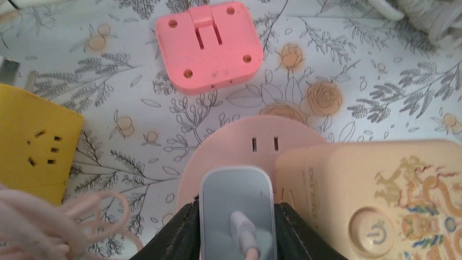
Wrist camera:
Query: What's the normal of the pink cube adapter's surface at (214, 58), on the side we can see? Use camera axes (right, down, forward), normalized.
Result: (0.11, -0.16, -0.98)
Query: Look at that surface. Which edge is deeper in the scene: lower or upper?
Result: The upper edge
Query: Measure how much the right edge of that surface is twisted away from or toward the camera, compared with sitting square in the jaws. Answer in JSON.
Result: {"direction": "away", "degrees": 8}
